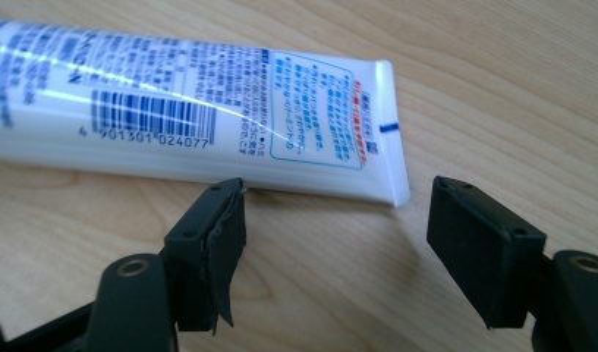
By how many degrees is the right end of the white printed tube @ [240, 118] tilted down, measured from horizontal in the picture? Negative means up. 9
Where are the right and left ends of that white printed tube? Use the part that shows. [418, 147] and [0, 80]
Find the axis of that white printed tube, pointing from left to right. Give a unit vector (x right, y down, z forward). x=0.98, y=0.13, z=0.12
